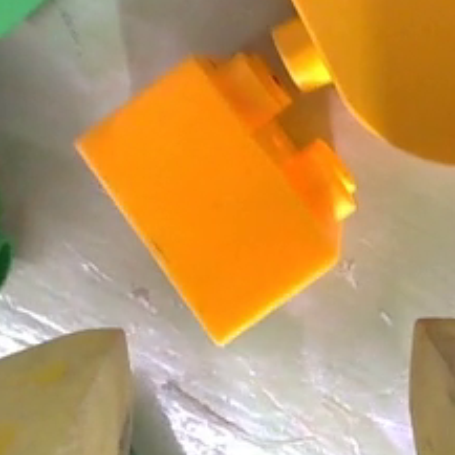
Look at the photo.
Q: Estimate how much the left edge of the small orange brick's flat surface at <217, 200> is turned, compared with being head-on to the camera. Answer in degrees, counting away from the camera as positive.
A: 7
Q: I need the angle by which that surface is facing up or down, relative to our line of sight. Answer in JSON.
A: {"direction": "down", "degrees": 8}
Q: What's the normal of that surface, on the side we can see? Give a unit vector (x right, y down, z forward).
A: [-0.11, 0.17, -0.98]
